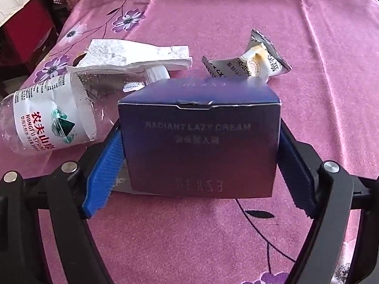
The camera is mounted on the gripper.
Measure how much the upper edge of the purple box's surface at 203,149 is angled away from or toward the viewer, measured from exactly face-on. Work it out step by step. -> Normal (right, down, forward): [-0.16, 0.39, -0.90]
Result: 26° toward
